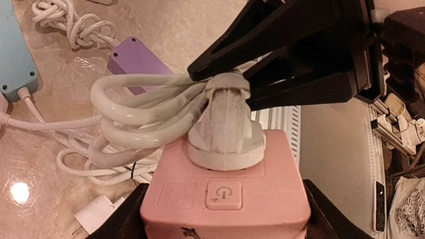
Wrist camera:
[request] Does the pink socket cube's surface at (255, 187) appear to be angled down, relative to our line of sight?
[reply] No.
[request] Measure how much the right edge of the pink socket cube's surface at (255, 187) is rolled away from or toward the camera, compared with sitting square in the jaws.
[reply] Away by 1°.
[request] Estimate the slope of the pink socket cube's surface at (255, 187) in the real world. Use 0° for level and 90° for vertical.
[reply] 46°.
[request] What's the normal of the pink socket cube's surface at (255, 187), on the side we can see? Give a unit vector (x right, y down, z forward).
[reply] x=-0.03, y=-0.81, z=-0.59
